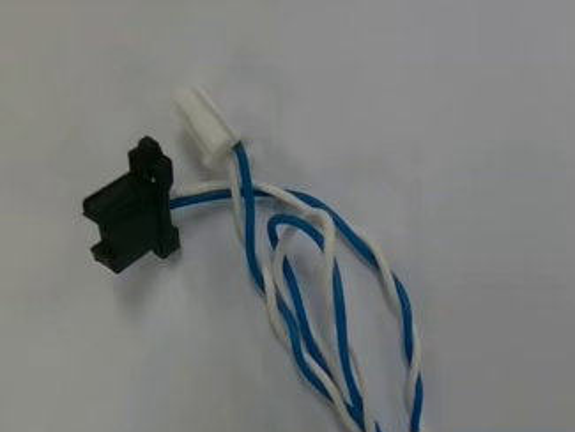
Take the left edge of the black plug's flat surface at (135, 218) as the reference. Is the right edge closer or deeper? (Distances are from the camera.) Deeper.
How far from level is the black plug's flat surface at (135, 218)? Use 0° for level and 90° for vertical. 57°.
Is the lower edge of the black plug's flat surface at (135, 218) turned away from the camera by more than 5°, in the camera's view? Yes.
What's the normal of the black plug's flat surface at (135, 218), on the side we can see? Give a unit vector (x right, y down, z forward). (0.60, 0.45, -0.66)
